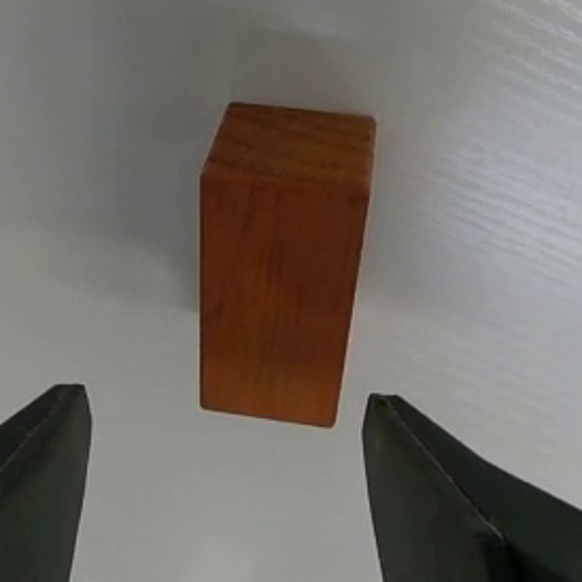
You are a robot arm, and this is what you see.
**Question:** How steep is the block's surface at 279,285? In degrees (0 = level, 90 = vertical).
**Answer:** 0 degrees

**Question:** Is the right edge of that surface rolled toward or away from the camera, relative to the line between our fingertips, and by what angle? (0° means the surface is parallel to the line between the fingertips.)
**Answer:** 11 degrees toward

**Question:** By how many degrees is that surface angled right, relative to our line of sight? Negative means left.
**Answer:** -10

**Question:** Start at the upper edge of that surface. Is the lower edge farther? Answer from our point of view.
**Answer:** yes

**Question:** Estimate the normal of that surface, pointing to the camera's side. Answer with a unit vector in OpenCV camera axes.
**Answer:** (-0.12, 0.61, -0.78)

